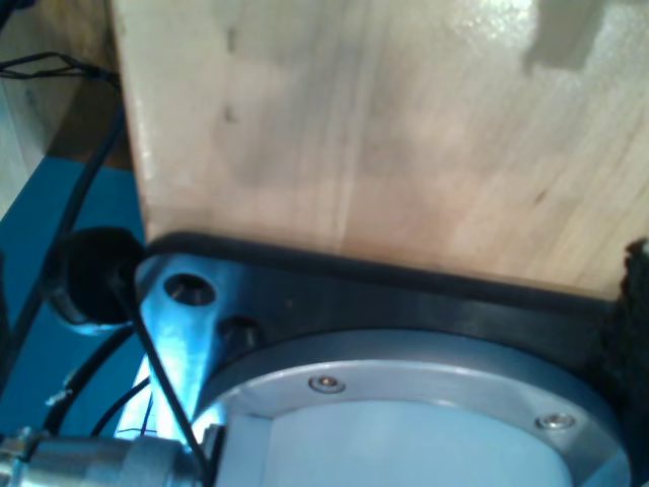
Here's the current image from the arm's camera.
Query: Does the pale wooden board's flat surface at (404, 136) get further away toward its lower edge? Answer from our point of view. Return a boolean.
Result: True
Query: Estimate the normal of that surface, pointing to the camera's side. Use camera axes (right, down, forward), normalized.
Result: (-0.10, 0.71, -0.70)
